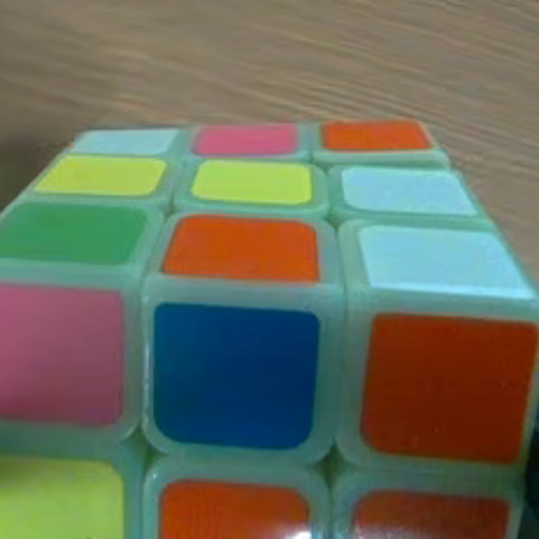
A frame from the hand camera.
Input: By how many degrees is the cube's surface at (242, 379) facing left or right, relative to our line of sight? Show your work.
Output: Normal (right, down, forward): x=-0.02, y=0.43, z=-0.90
Result: 3 deg left
